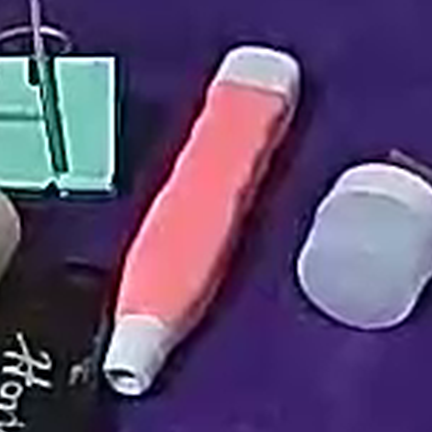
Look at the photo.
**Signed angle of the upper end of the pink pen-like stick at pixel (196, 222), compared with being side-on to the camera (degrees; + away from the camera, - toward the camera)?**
41

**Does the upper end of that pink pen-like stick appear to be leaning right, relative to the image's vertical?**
yes

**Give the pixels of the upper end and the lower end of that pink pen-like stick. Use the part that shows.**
(278, 50) and (115, 394)

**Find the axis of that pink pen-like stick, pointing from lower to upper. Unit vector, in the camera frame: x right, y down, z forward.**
(0.32, -0.68, 0.66)

